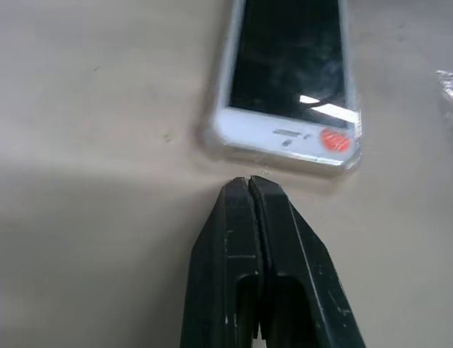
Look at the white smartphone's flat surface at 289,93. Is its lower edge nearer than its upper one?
Yep.
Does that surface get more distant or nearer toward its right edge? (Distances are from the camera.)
More distant.
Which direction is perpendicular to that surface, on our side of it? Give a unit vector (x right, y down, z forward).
[0.12, -0.41, -0.90]
